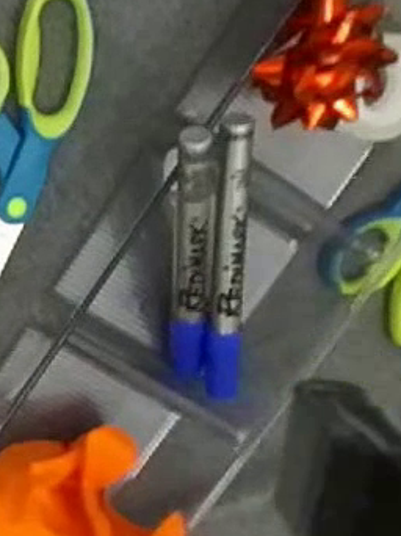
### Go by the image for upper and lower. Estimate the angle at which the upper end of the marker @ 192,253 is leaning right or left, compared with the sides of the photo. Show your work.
Ends: upper 199,126; lower 185,378
Result: right by 3°

